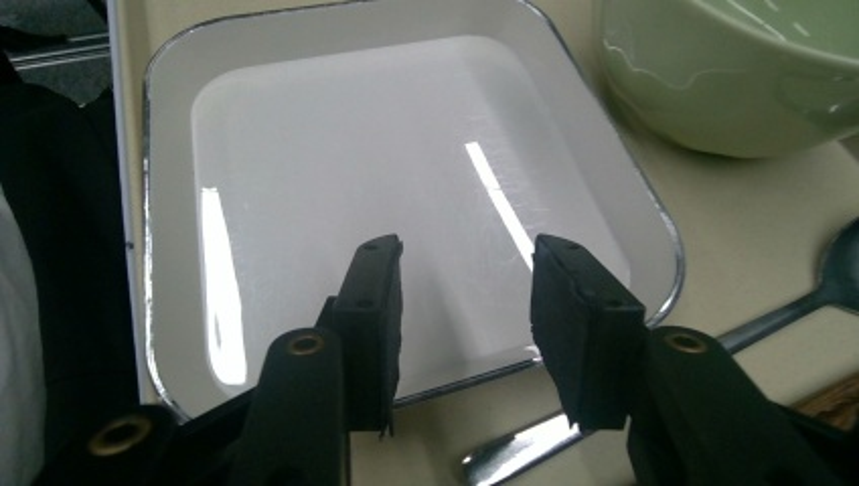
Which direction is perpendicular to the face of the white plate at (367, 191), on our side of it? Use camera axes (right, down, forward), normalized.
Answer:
(0.04, -0.44, -0.90)
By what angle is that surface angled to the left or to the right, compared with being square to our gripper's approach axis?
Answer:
right by 3 degrees
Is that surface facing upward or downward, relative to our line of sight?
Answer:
up
